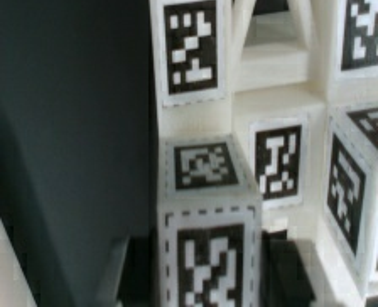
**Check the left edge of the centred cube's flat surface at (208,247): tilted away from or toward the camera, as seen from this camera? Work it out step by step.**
Normal (right, down, forward): (0.09, 0.37, -0.92)
Result: toward

